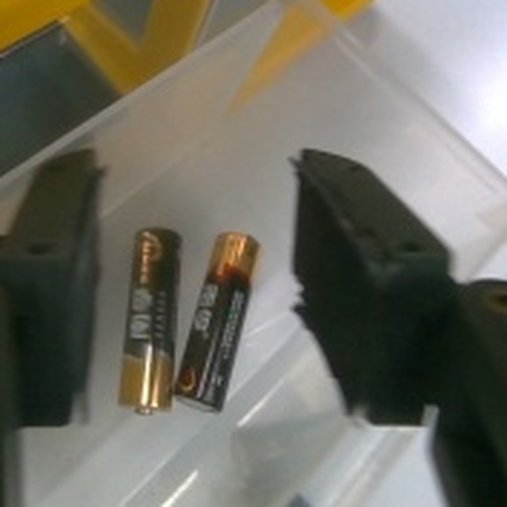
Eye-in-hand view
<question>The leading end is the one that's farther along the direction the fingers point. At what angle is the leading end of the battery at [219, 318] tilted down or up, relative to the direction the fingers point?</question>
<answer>up by 42°</answer>
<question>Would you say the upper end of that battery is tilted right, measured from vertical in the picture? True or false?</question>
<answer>true</answer>
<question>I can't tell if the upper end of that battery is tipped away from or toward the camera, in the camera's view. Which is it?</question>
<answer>away</answer>
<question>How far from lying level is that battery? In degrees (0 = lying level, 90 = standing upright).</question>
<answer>0°</answer>
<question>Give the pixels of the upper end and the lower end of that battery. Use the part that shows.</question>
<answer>[242, 234] and [195, 407]</answer>
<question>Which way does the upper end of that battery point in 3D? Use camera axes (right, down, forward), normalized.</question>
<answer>x=0.23, y=-0.89, z=0.40</answer>
